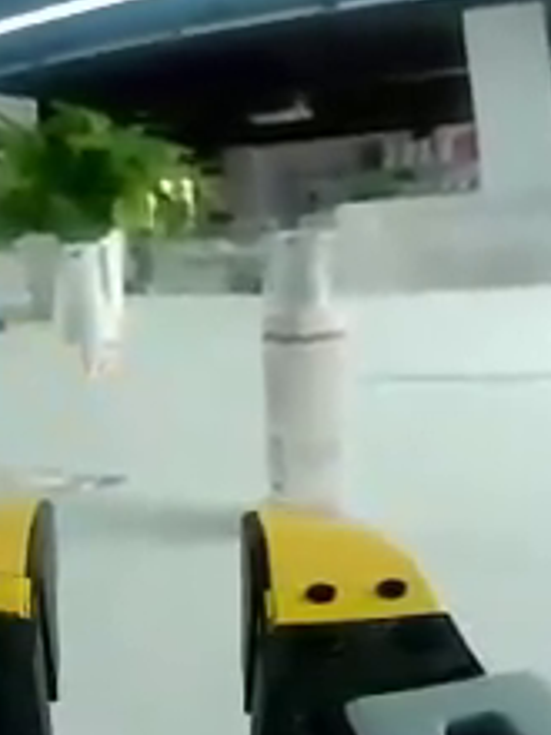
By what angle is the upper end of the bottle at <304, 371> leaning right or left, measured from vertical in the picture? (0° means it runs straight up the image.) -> Left by 1 deg
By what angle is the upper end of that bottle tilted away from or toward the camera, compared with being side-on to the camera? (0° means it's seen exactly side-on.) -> Toward by 9 deg
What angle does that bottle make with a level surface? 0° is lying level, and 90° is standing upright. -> 87 deg
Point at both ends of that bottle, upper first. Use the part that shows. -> <299, 231> and <306, 510>
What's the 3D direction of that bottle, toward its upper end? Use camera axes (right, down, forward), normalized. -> x=-0.04, y=-0.99, z=-0.15
